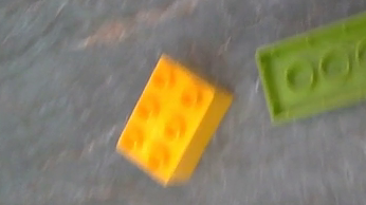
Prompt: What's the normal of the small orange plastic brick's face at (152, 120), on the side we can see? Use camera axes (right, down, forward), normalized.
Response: (-0.51, -0.06, -0.86)

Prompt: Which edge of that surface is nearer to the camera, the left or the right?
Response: Right

